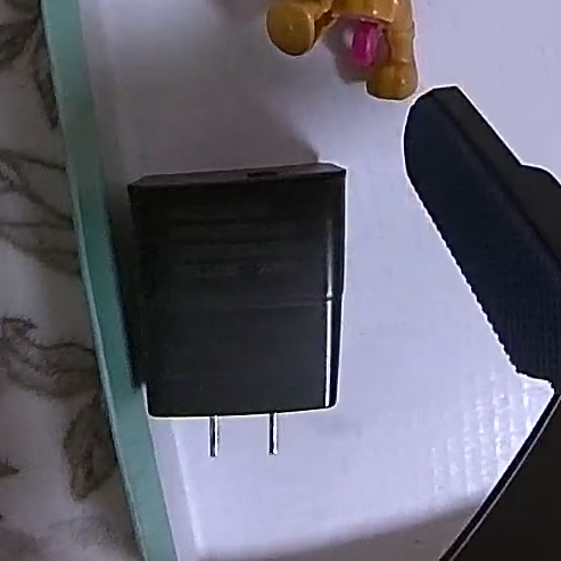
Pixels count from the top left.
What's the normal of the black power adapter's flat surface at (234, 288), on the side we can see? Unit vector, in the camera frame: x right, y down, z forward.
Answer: x=0.05, y=0.25, z=-0.97
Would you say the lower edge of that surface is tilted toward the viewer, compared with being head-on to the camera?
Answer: Nope.
